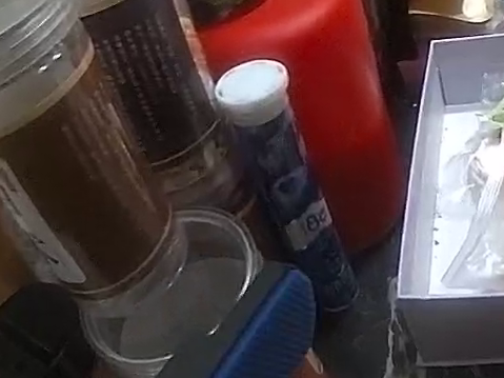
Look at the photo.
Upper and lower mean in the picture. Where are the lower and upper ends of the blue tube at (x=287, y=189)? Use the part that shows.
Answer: (x=347, y=308) and (x=234, y=66)
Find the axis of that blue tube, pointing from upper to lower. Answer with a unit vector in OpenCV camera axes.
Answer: (0.37, 0.71, 0.60)
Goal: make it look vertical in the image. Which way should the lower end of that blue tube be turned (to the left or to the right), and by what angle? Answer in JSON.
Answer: {"turn": "left", "degrees": 25}
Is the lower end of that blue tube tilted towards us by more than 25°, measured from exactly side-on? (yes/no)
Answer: No.
